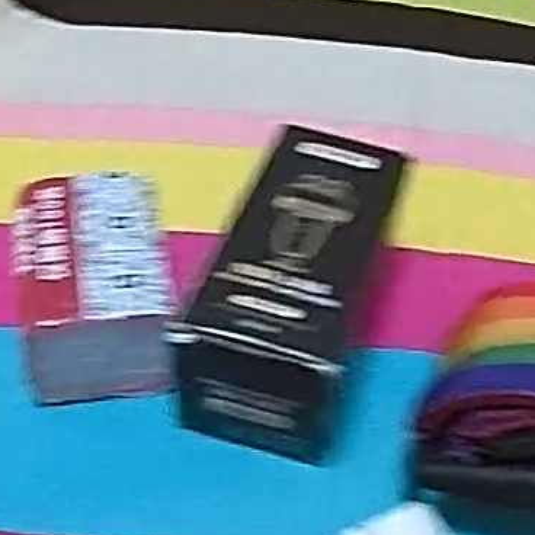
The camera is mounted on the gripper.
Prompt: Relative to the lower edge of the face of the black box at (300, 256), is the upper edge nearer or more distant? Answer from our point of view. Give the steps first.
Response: Normal (right, down, forward): (0.05, -0.71, -0.71)
Result: more distant

